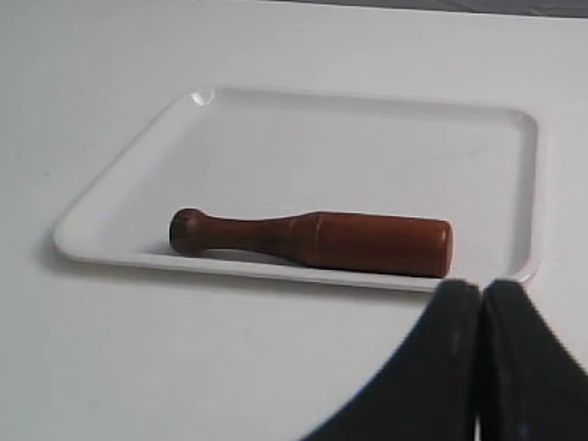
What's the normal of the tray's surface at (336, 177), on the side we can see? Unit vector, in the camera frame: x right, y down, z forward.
[-0.10, -0.79, -0.61]
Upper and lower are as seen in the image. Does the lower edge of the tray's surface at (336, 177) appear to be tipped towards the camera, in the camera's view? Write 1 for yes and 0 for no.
1
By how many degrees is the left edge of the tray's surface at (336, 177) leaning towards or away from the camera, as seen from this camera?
away by 6 degrees
